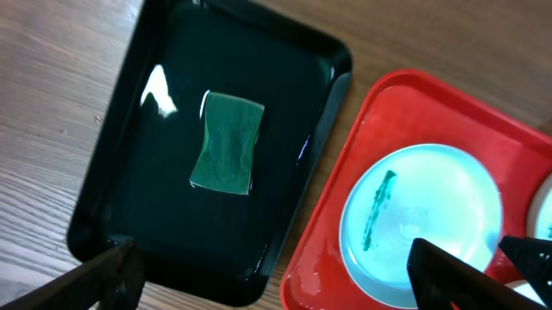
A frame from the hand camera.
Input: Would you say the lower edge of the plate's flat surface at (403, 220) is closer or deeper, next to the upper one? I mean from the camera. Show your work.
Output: Normal (right, down, forward): [0.10, 0.13, -0.99]
Result: deeper
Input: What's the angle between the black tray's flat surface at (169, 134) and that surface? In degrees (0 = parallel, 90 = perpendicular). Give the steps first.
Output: Normal (right, down, forward): [0.11, 0.11, -0.99]
Other normal: [0.10, 0.13, -0.99]
Result: 1°
